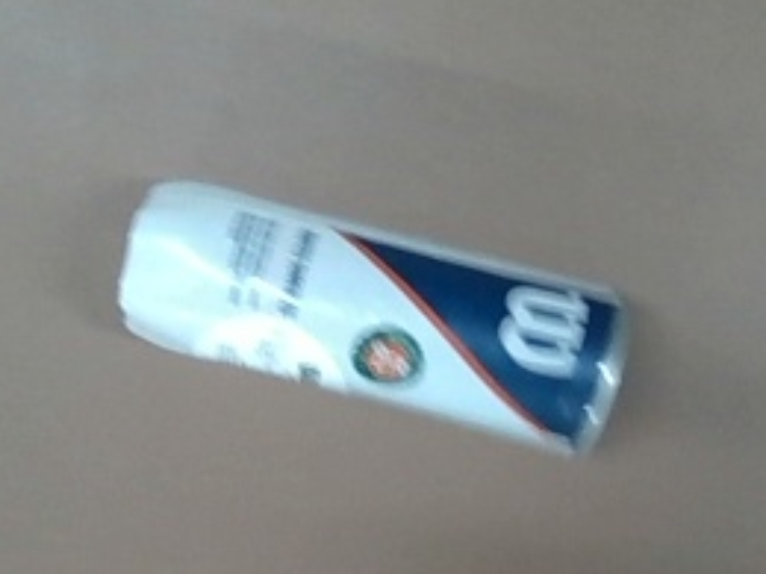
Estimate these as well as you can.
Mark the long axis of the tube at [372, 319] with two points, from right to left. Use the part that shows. [620, 386] and [122, 252]
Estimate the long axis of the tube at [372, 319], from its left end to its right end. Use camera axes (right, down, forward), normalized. [0.97, 0.26, -0.05]
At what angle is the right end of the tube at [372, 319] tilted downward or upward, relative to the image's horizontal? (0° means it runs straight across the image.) Down by 15 degrees
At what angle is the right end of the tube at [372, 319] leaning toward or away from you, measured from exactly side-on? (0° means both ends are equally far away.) Toward by 3 degrees
